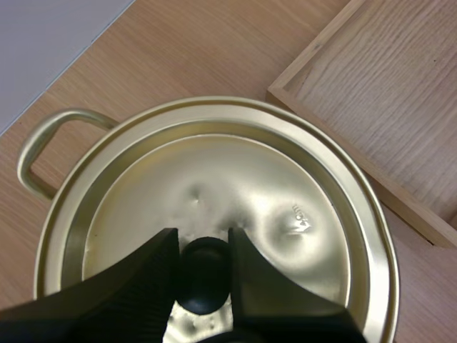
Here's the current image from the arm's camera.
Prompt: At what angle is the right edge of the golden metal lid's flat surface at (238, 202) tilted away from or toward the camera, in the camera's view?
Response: 5 degrees toward the camera

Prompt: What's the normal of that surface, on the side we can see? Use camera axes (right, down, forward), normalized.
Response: (-0.12, -0.09, -0.99)

